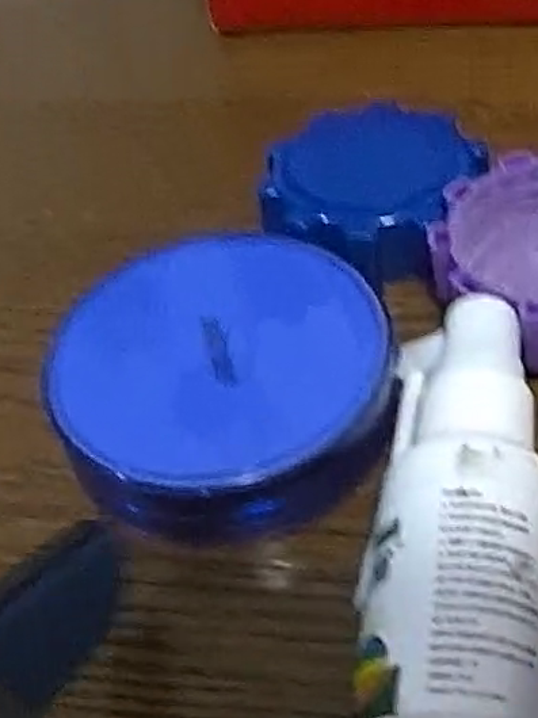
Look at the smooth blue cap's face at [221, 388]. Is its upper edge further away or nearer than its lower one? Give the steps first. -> Normal (right, down, forward): (-0.15, -0.68, -0.72)
Result: Further away.
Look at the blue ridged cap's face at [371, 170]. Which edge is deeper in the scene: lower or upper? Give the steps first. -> Normal (right, down, forward): (-0.17, -0.70, -0.70)
Result: The upper edge.
